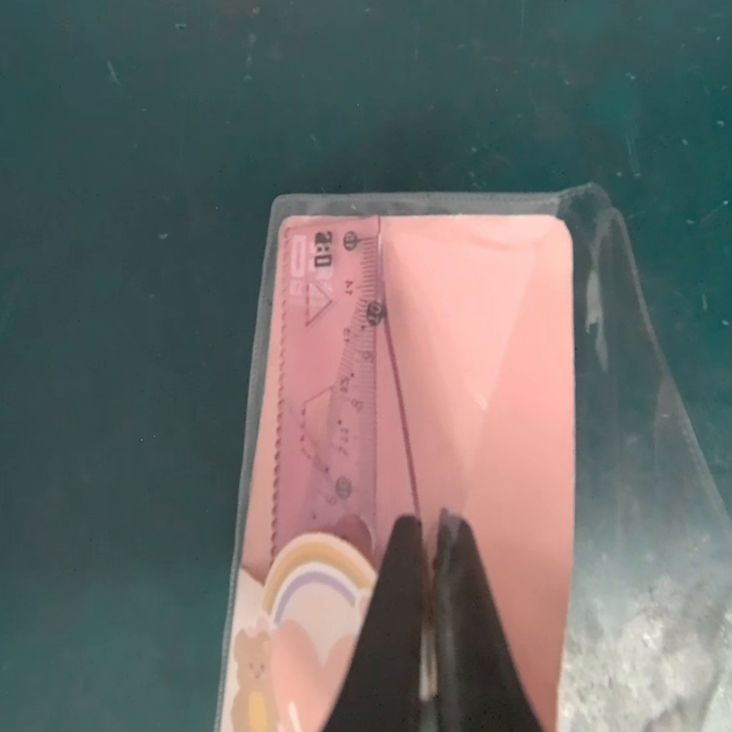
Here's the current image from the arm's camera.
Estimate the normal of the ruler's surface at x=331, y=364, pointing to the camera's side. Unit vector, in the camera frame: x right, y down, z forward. x=-0.29, y=-0.01, z=-0.96
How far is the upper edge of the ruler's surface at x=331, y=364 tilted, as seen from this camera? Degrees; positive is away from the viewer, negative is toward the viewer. 1
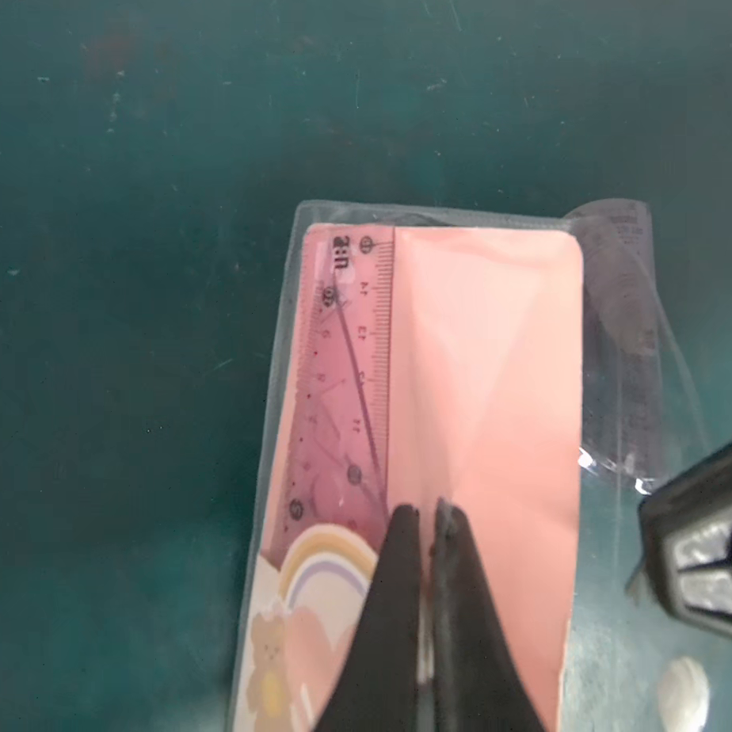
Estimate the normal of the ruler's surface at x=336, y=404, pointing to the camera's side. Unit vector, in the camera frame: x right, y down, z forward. x=-0.41, y=-0.06, z=-0.91
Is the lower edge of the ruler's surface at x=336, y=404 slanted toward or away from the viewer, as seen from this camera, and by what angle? toward by 1°
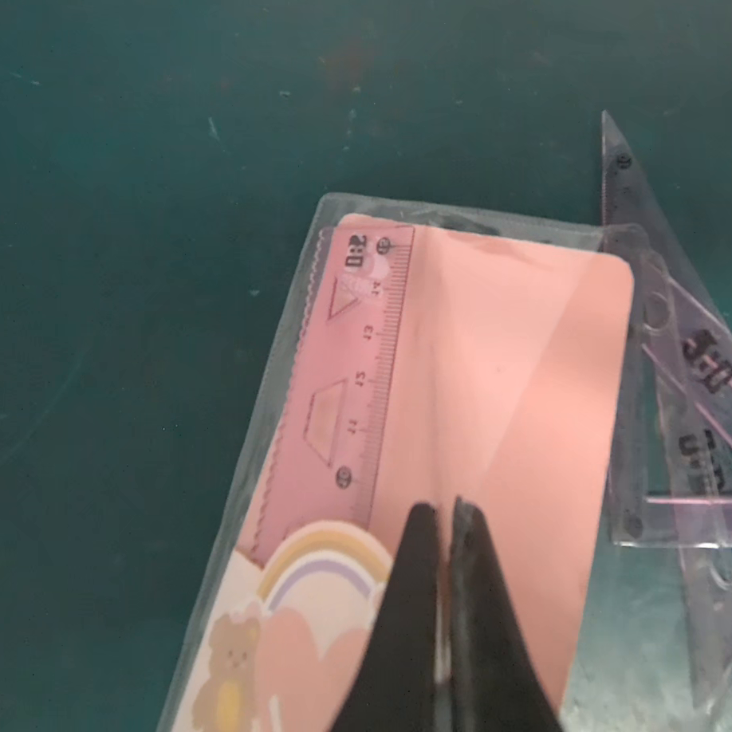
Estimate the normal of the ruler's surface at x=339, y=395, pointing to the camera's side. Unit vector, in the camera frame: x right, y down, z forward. x=-0.49, y=-0.25, z=-0.84
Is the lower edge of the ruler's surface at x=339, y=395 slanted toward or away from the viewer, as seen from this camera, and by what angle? toward by 14°
